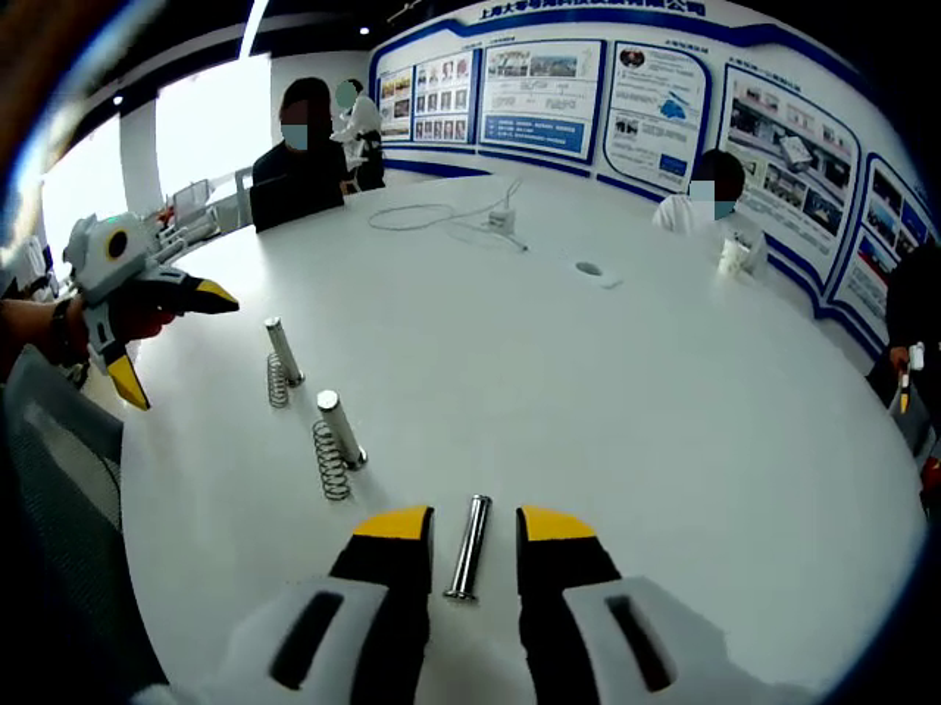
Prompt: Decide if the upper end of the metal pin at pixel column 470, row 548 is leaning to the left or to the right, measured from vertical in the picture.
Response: right

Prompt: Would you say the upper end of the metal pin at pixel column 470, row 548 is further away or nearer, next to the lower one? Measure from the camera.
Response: further away

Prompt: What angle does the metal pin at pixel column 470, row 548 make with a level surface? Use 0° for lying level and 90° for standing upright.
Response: 6°

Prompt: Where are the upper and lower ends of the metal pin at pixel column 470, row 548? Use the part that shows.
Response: column 481, row 495 and column 459, row 599

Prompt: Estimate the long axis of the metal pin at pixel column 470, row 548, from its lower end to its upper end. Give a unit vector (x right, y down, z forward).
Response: (0.19, -0.55, 0.82)

